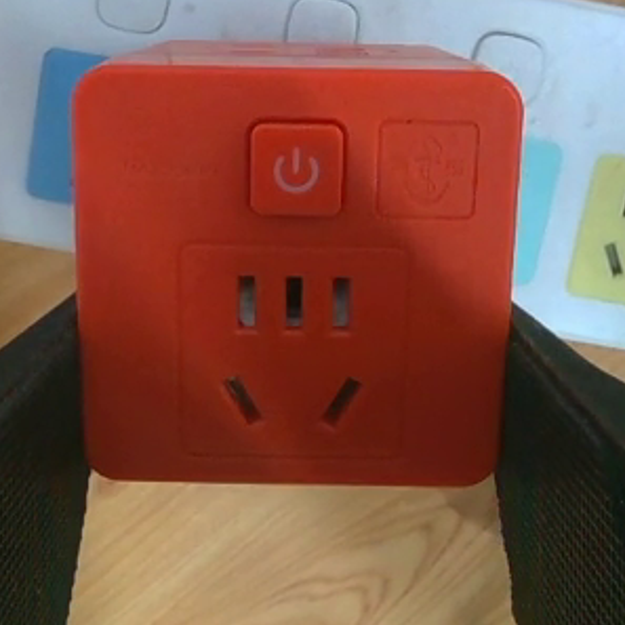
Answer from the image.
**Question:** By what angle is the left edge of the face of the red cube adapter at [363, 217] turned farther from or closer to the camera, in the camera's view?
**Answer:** 4° closer

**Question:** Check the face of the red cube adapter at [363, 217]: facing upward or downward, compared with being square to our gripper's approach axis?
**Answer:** up

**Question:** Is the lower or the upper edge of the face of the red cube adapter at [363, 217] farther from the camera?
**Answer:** lower

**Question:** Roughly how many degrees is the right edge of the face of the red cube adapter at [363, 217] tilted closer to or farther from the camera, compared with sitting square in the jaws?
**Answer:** 1° farther

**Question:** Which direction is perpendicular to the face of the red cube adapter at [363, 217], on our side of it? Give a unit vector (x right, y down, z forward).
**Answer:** [0.01, 0.33, -0.94]

